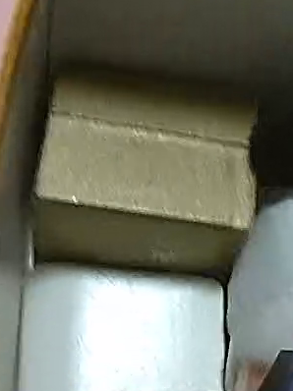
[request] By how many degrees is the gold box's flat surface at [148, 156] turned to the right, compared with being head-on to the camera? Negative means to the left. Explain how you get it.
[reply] Normal (right, down, forward): [0.16, -0.40, -0.90]
Result: 11
